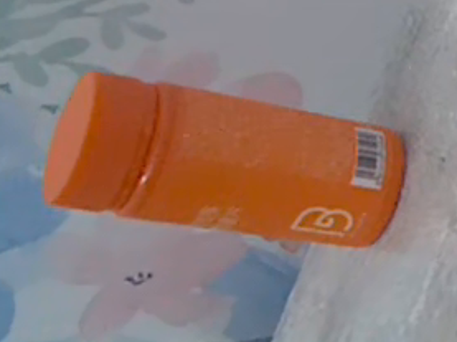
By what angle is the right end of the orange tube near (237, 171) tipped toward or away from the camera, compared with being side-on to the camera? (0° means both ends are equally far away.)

Away by 14 degrees.

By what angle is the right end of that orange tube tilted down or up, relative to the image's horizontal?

Down by 13 degrees.

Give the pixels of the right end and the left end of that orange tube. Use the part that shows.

(395, 206) and (54, 130)

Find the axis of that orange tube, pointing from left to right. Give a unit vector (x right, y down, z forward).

x=0.93, y=0.27, z=0.23

